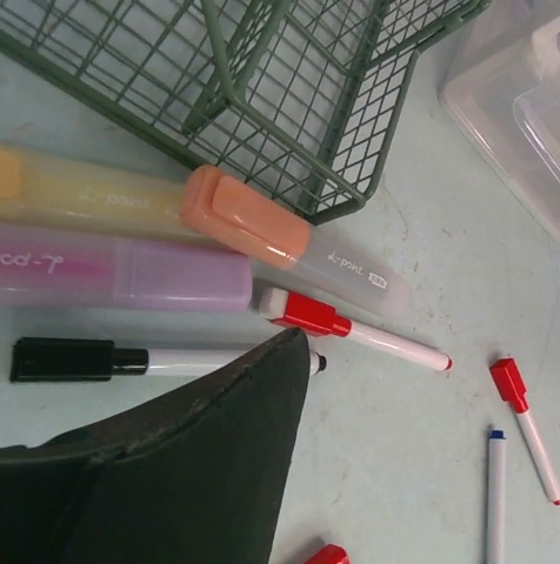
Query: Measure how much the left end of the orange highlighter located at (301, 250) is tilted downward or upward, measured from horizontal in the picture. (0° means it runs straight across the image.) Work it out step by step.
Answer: Ends: left (182, 188); right (406, 306)
Result: upward by 28 degrees
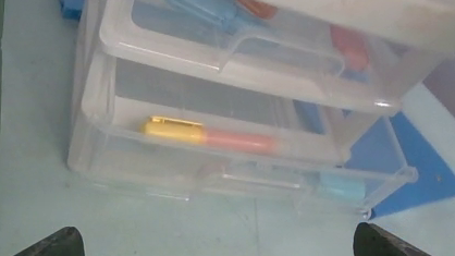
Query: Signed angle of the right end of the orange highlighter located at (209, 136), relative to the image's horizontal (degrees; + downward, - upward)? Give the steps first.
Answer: Ends: right (275, 149); left (143, 123)
Result: 11
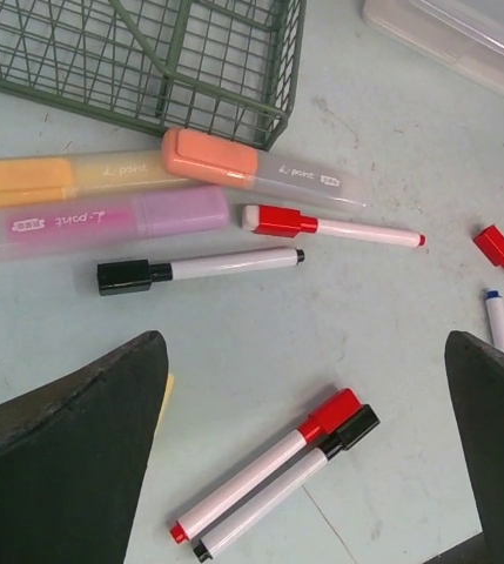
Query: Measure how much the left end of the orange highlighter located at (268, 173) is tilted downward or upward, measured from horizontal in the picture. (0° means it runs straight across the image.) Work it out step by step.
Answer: Ends: left (161, 148); right (369, 197)
Result: upward by 13 degrees
